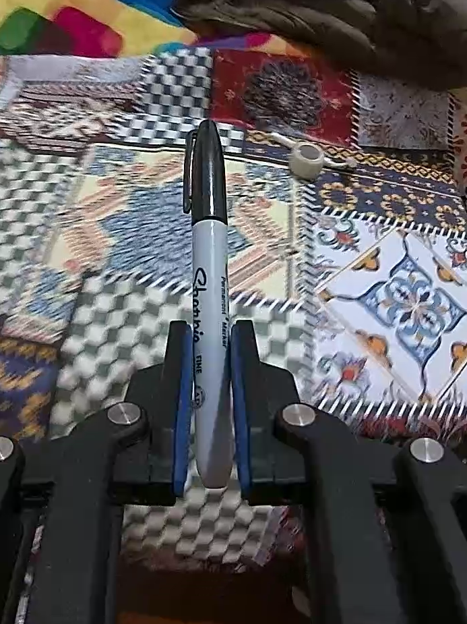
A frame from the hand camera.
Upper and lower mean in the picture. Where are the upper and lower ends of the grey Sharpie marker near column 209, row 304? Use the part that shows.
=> column 204, row 119 and column 216, row 488
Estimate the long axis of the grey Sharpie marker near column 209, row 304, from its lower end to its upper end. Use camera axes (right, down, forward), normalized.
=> (-0.06, -0.93, 0.35)
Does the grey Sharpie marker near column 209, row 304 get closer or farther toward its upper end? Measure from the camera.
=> farther
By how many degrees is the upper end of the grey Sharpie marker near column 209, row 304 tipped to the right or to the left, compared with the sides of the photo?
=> 2° left
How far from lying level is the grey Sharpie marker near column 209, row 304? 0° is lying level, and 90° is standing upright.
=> 7°
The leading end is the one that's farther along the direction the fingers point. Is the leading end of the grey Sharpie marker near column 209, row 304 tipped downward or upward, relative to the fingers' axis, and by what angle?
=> 43° up
